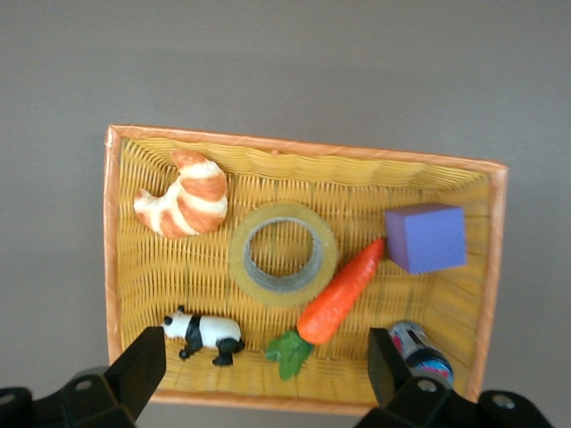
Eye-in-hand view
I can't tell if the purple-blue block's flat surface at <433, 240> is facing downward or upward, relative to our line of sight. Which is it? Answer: down
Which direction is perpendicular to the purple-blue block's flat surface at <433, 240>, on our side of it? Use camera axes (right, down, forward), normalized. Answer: [0.01, 0.10, -0.99]
